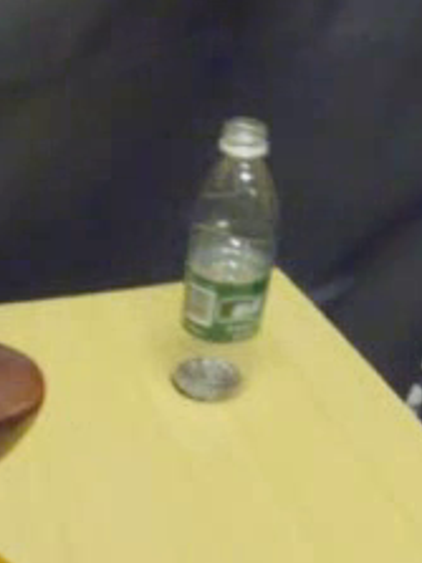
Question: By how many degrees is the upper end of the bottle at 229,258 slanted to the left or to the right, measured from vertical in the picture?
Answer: 8° right.

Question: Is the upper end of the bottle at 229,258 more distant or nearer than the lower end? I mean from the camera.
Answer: Nearer.

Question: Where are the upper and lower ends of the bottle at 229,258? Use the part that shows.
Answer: 243,117 and 203,398

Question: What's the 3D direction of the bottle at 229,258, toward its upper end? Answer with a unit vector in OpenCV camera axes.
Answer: x=0.11, y=-0.94, z=-0.32

